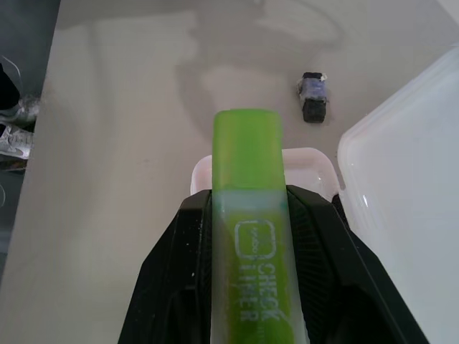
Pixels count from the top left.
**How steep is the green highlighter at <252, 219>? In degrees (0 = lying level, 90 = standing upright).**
5°.

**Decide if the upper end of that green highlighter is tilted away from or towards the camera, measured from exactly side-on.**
Away.

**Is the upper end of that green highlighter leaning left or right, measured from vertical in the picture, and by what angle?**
2° left.

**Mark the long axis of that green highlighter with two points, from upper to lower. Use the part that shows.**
<248, 109> and <256, 343>

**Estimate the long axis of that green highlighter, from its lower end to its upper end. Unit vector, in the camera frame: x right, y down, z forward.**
x=0.01, y=-0.86, z=0.51

